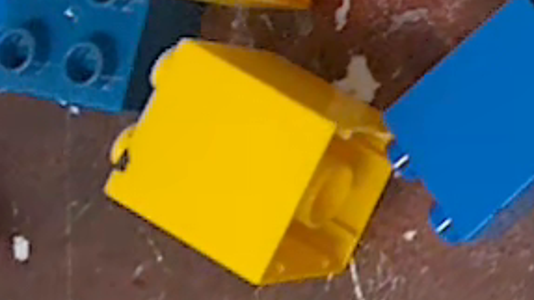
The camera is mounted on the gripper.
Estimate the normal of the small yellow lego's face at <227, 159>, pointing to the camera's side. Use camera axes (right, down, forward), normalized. (-0.54, -0.04, -0.84)
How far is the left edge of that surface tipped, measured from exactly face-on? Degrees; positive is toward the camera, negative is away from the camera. -34
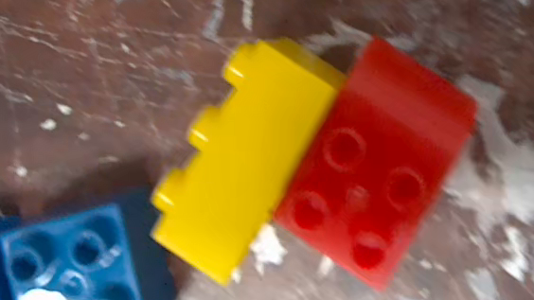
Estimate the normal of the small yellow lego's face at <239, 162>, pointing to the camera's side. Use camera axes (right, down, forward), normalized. (-0.22, 0.18, -0.96)
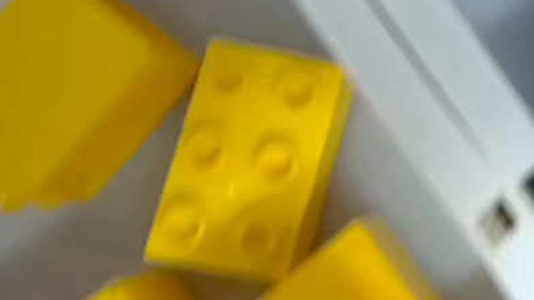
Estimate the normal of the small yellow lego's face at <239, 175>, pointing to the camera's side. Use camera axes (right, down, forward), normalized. (-0.24, -0.02, -0.97)
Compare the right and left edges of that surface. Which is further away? Left
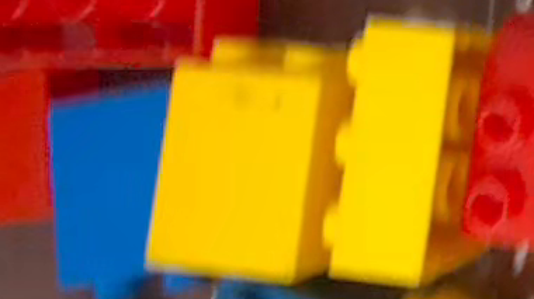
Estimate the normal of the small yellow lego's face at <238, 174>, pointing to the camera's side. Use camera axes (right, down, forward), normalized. (-0.56, 0.08, -0.82)
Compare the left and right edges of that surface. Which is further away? Left
